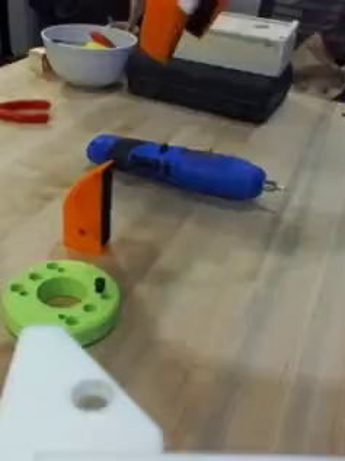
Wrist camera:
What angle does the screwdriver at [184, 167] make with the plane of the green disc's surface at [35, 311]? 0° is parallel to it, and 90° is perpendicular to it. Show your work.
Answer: Ends: right [281, 190]; left [88, 144]
Axis, left to right (right, down, forward): (0.93, 0.25, -0.25)
Other normal: (0.10, -0.84, -0.54)
Result: 1°
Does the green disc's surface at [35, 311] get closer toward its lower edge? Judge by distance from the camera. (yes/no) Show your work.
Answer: Normal (right, down, forward): (0.10, -0.84, -0.54)
Result: yes
